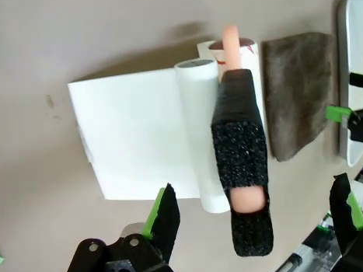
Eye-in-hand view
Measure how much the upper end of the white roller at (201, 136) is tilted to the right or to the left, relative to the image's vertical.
8° to the left

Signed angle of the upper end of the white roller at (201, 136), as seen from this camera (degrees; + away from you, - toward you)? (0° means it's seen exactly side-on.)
-28

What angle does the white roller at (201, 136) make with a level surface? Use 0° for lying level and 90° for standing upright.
2°

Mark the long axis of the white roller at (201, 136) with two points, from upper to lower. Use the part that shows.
(191, 59) and (212, 213)

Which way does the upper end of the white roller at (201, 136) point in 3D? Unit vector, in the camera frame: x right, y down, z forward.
[-0.15, -0.90, -0.42]

